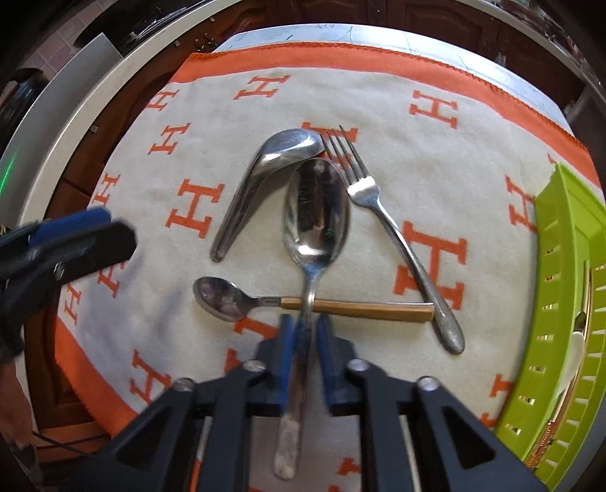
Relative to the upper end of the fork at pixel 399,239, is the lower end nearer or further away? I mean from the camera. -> Nearer.
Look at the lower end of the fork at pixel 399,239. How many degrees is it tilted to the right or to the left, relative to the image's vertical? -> 31 degrees right.
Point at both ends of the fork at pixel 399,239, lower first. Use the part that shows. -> 457,355 and 323,133
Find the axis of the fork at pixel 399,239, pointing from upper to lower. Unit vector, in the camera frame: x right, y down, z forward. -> x=0.42, y=0.84, z=-0.35
